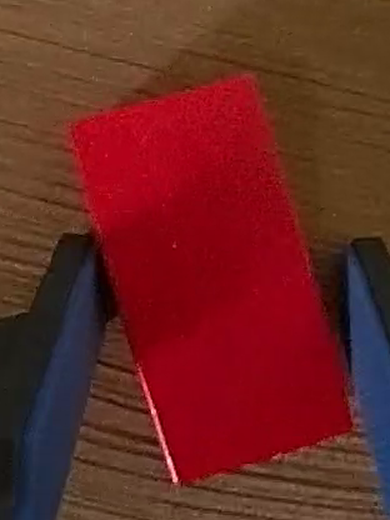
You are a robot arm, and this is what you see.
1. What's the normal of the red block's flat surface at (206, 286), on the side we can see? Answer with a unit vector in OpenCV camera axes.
(0.03, 0.00, -1.00)
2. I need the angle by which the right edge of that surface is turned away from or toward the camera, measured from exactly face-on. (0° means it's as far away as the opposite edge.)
Away by 3 degrees
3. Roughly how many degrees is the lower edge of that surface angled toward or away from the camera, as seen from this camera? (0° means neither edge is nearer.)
Away by 2 degrees
